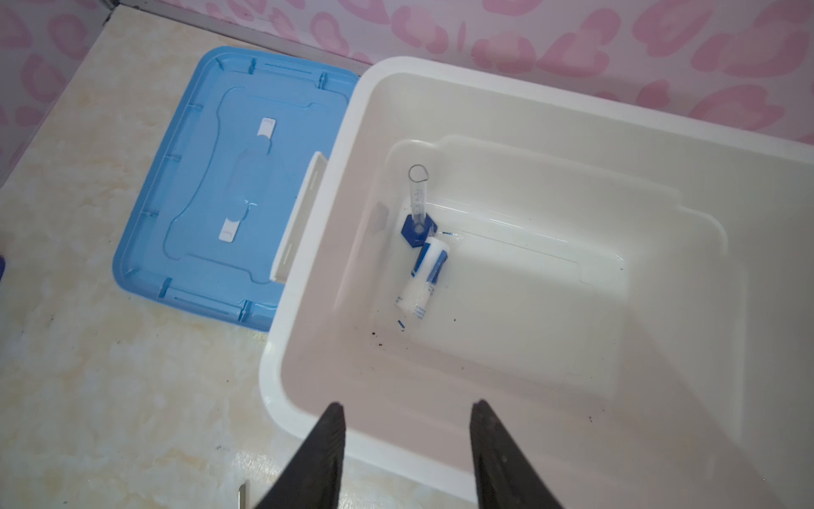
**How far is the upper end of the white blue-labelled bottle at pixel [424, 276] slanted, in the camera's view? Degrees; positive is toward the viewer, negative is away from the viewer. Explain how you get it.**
Ends: upper [440, 239]; lower [407, 315]
Axis, lower to upper (right, down, forward): (0.42, -0.89, 0.16)
Result: -7

